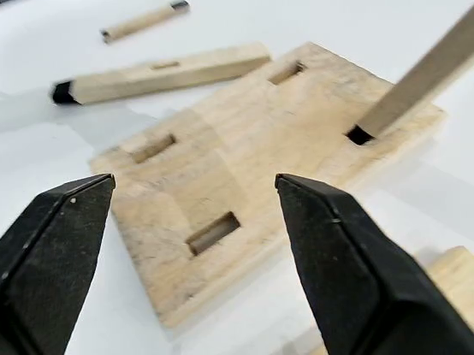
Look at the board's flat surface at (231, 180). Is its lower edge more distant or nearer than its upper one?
nearer
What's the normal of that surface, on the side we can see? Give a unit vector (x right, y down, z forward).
x=-0.02, y=-0.53, z=-0.85
